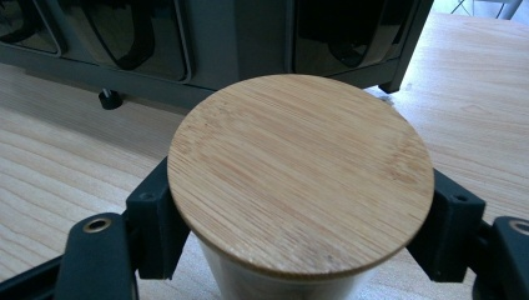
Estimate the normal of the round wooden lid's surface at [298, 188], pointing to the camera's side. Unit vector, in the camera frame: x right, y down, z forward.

x=-0.01, y=-0.68, z=-0.73

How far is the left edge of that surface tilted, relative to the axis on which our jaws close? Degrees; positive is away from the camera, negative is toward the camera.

1

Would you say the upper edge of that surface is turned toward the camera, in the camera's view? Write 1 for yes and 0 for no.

0

